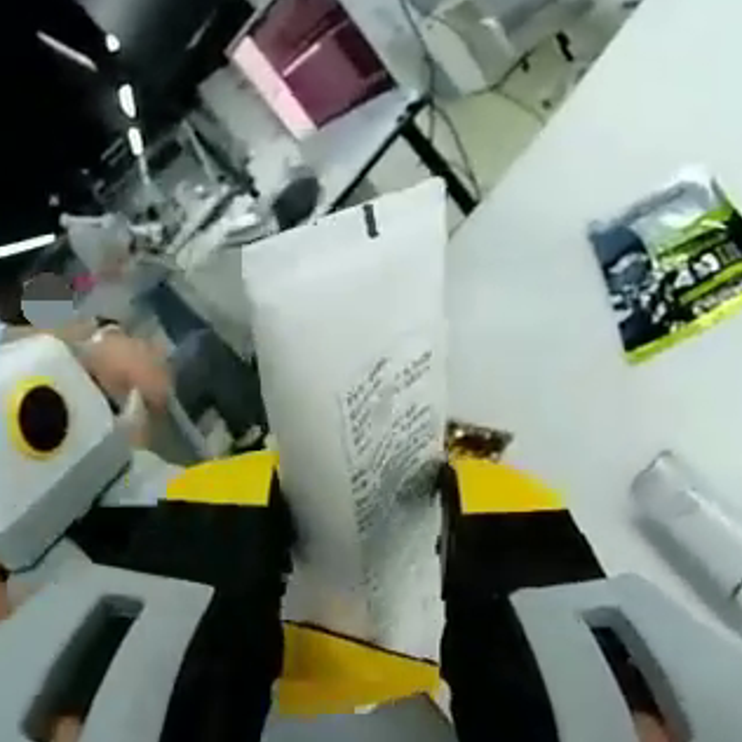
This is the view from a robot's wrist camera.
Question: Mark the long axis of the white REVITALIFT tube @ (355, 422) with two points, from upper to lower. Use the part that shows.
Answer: (351, 181) and (358, 659)

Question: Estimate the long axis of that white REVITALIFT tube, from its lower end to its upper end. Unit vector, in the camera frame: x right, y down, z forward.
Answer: x=0.00, y=-0.90, z=-0.44

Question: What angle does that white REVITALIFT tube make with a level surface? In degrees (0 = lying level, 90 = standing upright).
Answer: 50°

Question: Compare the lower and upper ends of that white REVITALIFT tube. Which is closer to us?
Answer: the upper end

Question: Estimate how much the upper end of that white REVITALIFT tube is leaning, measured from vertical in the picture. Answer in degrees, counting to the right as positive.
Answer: -1

